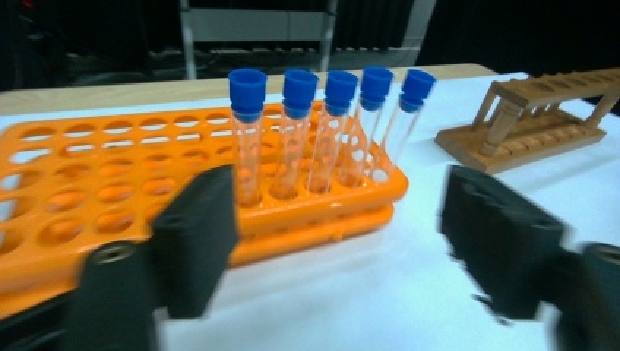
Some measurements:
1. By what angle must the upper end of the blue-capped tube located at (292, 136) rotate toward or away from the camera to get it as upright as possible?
Turn it away from the camera by 6°
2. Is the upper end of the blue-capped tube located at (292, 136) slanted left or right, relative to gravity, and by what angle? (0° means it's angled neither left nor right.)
Right by 2°
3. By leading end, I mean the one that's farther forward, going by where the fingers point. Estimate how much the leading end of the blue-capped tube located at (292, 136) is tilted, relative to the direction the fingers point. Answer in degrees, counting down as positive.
62
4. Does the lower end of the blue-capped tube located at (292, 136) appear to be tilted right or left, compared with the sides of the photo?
Left
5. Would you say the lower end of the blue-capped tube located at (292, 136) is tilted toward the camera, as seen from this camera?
No
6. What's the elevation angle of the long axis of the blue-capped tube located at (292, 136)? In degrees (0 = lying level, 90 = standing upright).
84°
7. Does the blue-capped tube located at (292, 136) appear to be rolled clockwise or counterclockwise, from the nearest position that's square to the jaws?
Clockwise
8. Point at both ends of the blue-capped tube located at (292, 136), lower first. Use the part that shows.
(282, 200) and (303, 70)
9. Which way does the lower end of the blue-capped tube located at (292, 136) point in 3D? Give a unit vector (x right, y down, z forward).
(-0.16, 0.69, 0.71)
